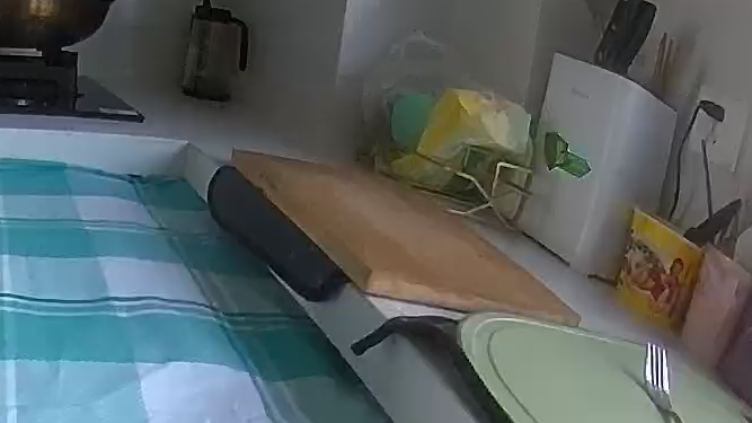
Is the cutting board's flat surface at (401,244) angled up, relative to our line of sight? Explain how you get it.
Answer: Normal (right, down, forward): x=0.28, y=-0.93, z=-0.22
Result: Yes
